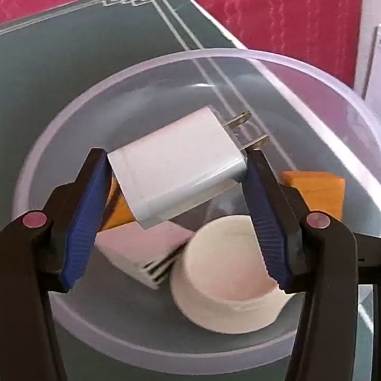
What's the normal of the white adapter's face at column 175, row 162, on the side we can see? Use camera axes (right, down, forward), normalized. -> [-0.09, -0.32, -0.94]
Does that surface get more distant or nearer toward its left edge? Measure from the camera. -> More distant.
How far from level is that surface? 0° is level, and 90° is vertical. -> 15°.
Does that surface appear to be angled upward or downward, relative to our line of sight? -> Up.
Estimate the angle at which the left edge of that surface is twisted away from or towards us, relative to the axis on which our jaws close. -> Away by 8°.
